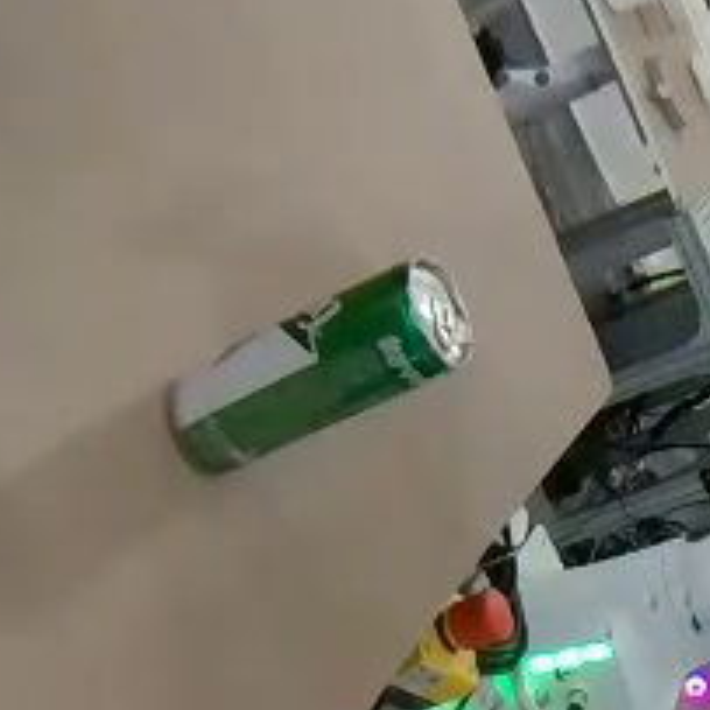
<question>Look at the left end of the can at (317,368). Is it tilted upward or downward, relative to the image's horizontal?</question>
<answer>Downward.</answer>
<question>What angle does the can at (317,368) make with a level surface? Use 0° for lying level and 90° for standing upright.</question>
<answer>88 degrees.</answer>
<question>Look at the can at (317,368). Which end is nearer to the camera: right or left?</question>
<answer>The right end.</answer>
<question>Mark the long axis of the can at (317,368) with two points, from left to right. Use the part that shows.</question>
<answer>(178,441) and (459,300)</answer>
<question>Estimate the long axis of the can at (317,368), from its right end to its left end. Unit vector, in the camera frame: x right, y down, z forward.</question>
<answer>x=-0.80, y=0.38, z=0.46</answer>
